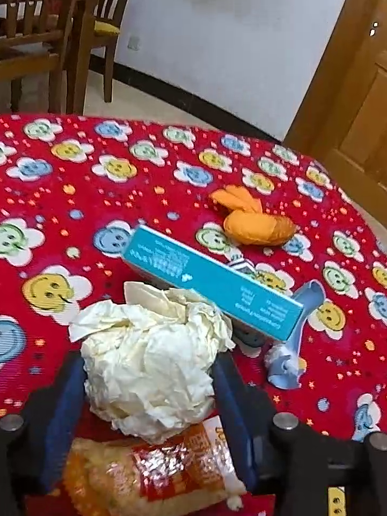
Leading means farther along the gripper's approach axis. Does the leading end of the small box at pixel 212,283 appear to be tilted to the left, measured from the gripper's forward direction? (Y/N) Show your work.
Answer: Ends: left 129,241; right 295,326
Axis, right to left (right, down, forward): (-0.87, -0.43, 0.24)
Fingers: (-0.13, -0.22, 0.97)
Result: Y
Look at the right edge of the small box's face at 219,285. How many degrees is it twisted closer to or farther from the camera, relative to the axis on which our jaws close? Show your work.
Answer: Normal (right, down, forward): (-0.11, -0.31, -0.95)
Line between the fingertips: (0.99, 0.01, 0.13)
Result: 14 deg closer to the camera.
